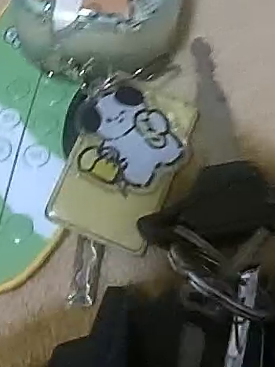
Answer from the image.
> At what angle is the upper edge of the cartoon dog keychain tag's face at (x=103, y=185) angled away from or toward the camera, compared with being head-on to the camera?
Away from the camera by 6°.
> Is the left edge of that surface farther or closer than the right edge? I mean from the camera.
Farther.
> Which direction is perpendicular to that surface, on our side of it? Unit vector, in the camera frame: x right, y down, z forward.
[-0.14, -0.10, -0.99]
